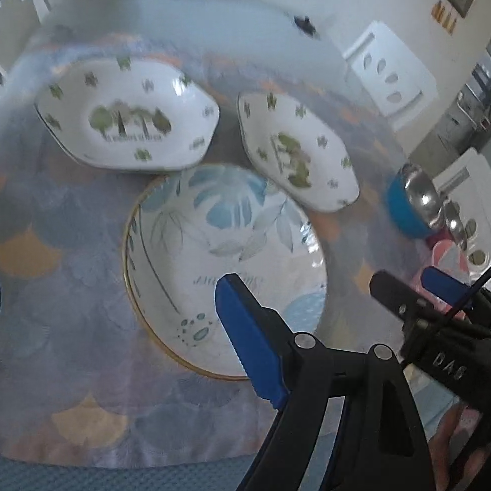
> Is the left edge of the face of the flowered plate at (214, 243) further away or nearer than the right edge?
nearer
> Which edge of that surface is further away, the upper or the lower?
the upper edge
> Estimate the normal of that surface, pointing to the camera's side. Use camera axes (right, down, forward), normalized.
(0.48, -0.40, -0.78)
